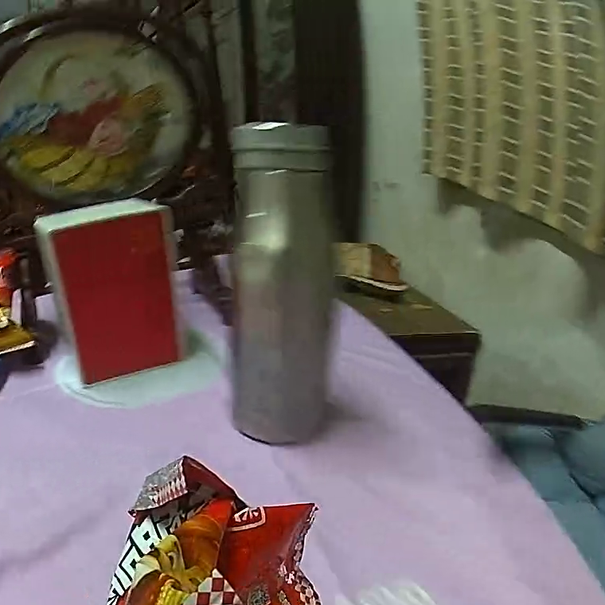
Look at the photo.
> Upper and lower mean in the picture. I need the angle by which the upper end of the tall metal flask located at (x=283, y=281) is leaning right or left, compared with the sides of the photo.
0 degrees
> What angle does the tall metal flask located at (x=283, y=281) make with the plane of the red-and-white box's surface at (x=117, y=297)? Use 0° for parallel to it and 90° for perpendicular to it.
6 degrees
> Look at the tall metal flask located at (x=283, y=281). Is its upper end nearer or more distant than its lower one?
nearer
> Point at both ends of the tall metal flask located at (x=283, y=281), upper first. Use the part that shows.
(x=277, y=121) and (x=276, y=445)
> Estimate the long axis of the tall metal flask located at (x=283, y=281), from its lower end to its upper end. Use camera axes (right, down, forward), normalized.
[0.06, -0.97, -0.22]
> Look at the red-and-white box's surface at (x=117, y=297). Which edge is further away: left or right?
right
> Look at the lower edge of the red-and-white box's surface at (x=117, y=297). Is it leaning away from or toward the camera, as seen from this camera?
away
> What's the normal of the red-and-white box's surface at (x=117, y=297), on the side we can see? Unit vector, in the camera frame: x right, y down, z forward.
[0.54, 0.33, -0.78]
